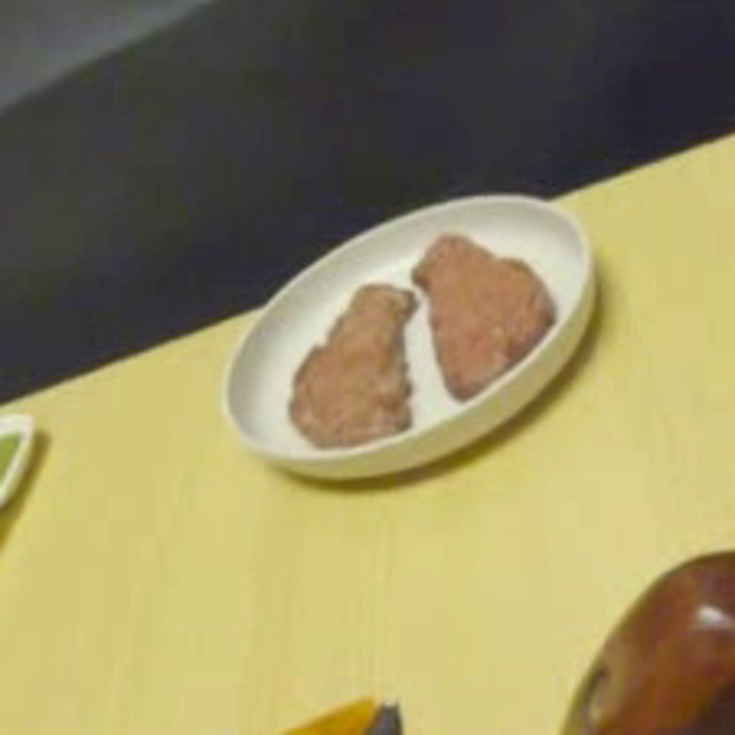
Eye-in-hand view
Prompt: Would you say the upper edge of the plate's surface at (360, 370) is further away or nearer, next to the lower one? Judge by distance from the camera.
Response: Further away.

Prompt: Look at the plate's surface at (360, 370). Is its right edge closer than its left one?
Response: Yes.

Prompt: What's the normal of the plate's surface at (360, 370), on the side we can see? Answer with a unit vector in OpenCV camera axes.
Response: (-0.48, -0.69, -0.54)

